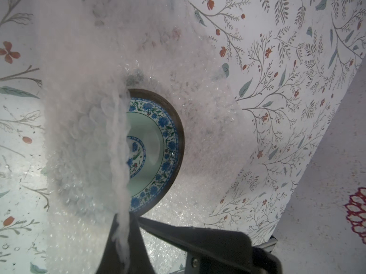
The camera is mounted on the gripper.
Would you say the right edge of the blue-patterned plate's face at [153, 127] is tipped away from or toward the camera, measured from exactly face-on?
away
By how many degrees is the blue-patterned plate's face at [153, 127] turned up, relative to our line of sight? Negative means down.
-15
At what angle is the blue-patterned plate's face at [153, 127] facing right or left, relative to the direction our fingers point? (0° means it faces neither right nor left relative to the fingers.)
right by 19°
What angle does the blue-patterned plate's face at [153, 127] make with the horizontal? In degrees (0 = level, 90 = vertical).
5°
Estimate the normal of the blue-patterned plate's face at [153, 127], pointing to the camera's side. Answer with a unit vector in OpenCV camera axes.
[0.59, 0.29, -0.76]
